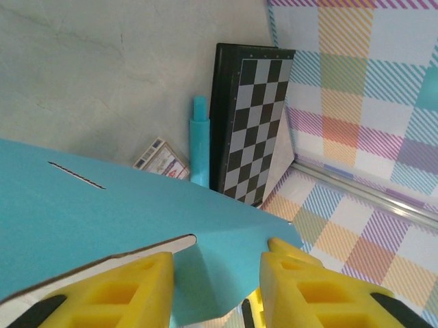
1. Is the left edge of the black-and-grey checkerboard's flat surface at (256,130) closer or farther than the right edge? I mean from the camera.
closer
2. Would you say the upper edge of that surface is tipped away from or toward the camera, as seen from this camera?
toward
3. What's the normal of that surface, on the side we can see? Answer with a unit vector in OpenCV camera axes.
[0.73, 0.38, -0.57]
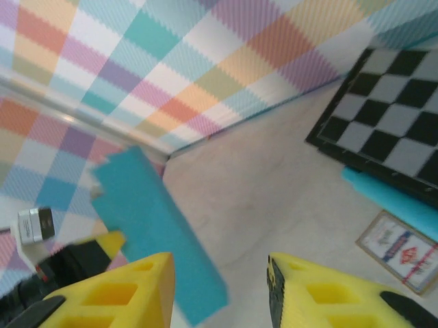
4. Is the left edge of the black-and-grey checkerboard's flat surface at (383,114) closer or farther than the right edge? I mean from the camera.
farther
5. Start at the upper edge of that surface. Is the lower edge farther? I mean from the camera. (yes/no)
no
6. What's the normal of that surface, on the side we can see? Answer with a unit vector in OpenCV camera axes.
[-0.75, -0.37, -0.55]
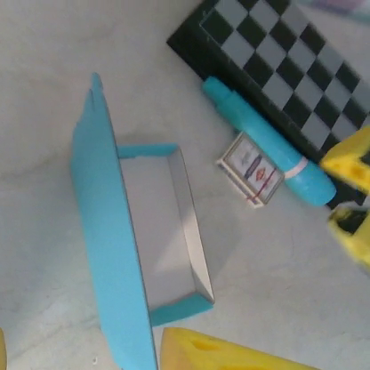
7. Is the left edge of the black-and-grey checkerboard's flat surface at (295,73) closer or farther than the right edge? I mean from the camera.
closer
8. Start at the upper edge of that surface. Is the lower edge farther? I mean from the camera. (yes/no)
no
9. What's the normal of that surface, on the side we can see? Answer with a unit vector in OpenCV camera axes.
[0.55, -0.22, -0.81]
